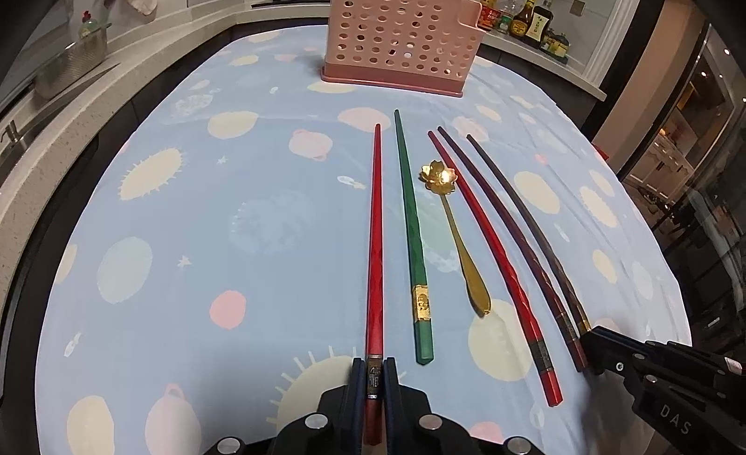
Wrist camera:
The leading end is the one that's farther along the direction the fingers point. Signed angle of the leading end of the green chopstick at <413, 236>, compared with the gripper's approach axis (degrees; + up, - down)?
46
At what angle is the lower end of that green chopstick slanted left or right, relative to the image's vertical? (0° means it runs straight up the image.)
right by 7 degrees
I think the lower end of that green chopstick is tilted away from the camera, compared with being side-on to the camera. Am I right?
nope
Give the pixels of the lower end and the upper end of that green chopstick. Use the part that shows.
<425, 364> and <396, 109>
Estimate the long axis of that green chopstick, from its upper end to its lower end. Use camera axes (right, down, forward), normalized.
x=0.00, y=0.75, z=-0.66
